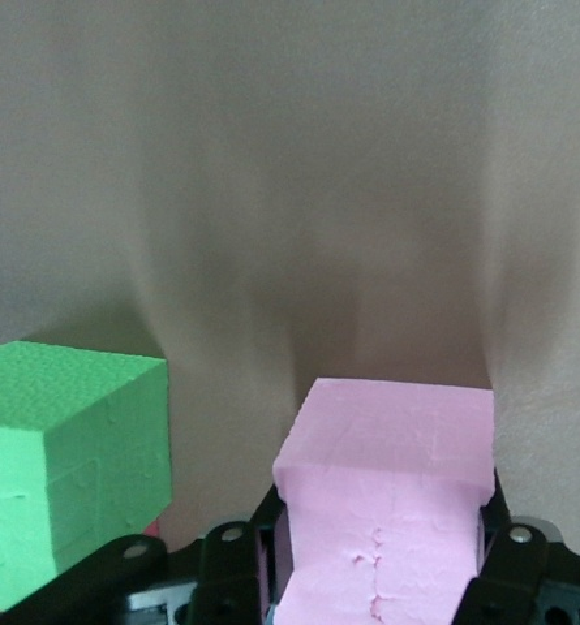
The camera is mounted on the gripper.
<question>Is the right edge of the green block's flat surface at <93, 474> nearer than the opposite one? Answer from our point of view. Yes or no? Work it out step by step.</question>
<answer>Normal (right, down, forward): (0.95, 0.11, -0.30)
Result: no</answer>
